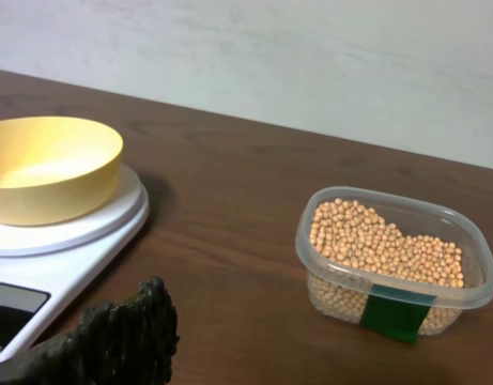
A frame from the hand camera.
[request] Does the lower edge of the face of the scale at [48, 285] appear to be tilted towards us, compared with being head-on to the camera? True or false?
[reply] True.
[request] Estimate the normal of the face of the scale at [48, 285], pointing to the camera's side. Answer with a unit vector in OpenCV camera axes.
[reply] x=0.03, y=-0.80, z=-0.60
